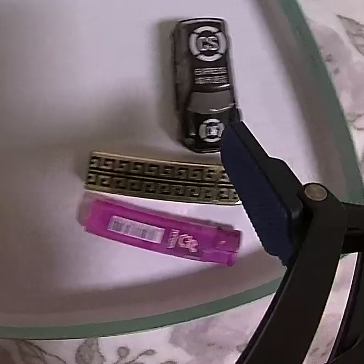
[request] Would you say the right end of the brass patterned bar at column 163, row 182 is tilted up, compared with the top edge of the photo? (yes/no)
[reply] No.
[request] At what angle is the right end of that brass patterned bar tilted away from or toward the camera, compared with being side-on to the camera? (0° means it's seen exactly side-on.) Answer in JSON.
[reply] {"direction": "away", "degrees": 2}
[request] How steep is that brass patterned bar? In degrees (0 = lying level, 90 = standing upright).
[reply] 0 deg.
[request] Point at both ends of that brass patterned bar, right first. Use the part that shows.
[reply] column 241, row 191 and column 86, row 168
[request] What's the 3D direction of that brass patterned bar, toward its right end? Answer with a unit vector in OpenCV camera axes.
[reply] [0.99, 0.15, 0.08]
